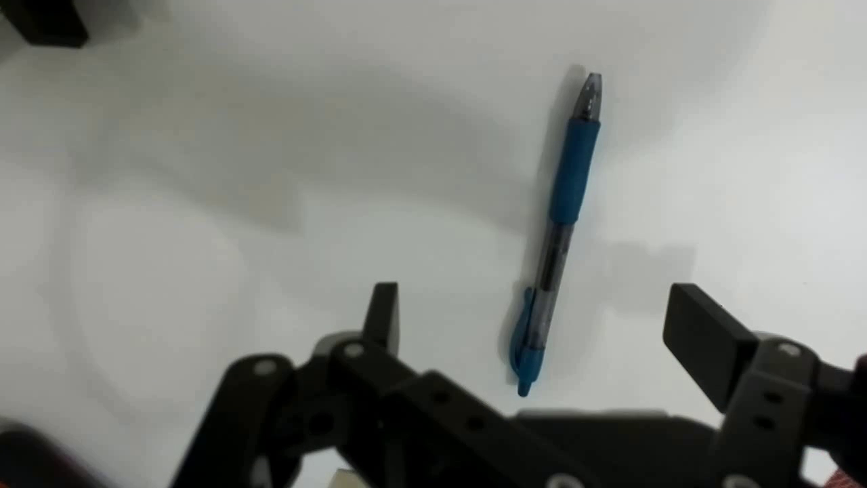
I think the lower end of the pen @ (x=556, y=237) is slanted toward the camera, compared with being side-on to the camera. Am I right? nope
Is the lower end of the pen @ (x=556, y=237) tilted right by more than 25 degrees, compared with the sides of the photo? nope
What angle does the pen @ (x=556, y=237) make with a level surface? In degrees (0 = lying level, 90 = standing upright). 2 degrees
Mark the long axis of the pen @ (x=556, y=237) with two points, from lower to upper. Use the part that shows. (x=516, y=394) and (x=598, y=73)
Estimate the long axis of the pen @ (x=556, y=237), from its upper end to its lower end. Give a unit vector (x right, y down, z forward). [-0.11, 0.88, 0.45]
